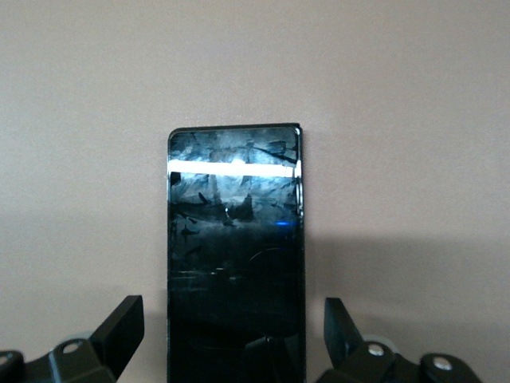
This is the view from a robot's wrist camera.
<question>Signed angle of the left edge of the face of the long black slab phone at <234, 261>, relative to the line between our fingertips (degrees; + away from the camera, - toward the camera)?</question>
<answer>6</answer>
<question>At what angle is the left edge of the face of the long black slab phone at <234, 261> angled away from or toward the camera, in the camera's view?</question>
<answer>10° away from the camera</answer>
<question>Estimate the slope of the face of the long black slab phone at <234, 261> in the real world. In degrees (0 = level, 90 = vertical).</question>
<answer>1°</answer>
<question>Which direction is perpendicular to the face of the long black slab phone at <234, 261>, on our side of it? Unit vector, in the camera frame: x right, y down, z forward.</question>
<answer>(-0.11, -0.05, -0.99)</answer>
